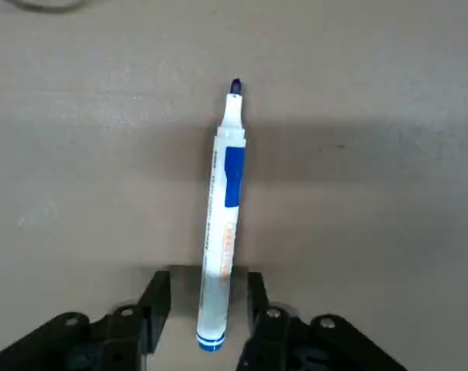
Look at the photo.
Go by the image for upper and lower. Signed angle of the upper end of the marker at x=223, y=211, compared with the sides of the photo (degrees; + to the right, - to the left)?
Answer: 5
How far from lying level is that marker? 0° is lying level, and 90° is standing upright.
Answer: 2 degrees
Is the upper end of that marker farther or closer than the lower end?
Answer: closer
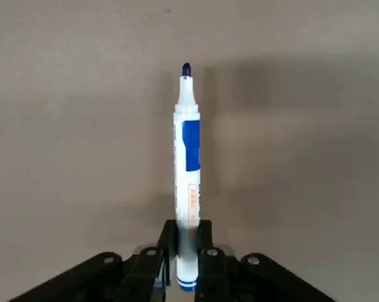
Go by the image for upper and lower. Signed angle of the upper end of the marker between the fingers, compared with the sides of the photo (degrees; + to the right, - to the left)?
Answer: 0
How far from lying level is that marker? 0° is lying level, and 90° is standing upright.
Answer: 5 degrees
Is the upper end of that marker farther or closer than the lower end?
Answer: closer
